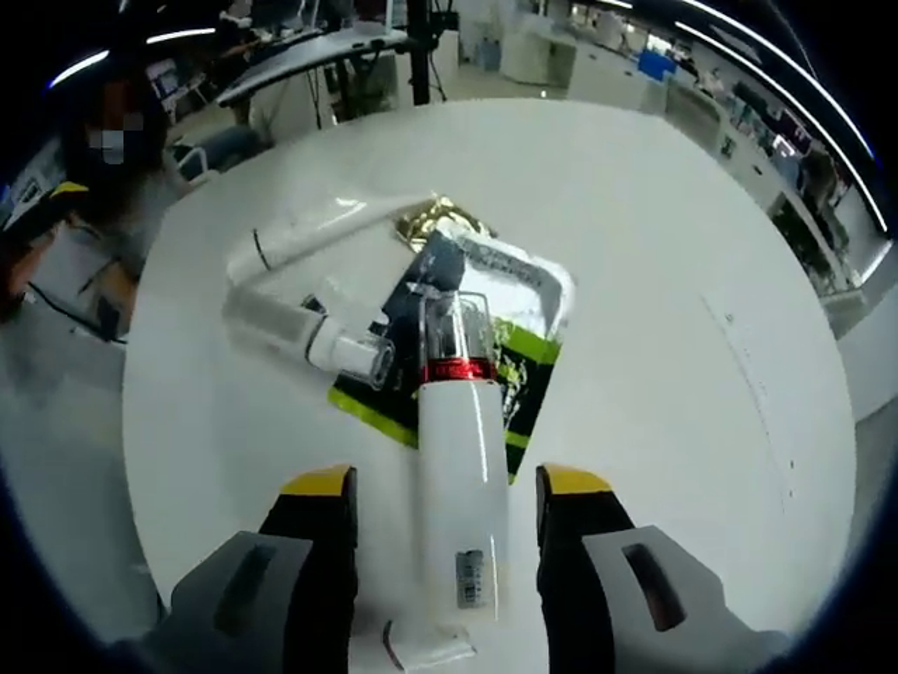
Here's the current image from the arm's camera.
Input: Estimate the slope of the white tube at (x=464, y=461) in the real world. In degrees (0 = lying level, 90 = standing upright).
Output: 2 degrees
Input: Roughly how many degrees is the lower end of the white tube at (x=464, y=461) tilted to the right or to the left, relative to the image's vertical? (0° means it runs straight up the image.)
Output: 2 degrees right
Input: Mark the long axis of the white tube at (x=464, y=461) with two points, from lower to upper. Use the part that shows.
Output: (x=468, y=625) and (x=456, y=293)
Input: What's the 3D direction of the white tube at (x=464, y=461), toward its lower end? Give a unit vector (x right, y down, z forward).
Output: x=0.04, y=0.91, z=-0.42
